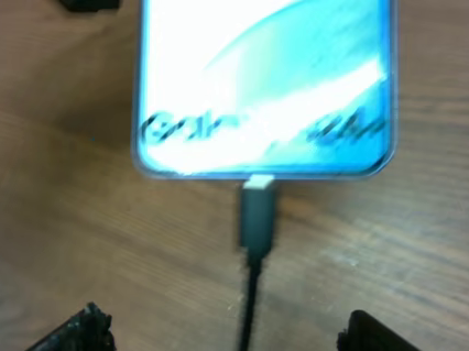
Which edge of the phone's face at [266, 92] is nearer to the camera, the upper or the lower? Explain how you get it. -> Normal (right, down, forward): [-0.09, -0.08, -0.99]
Result: lower
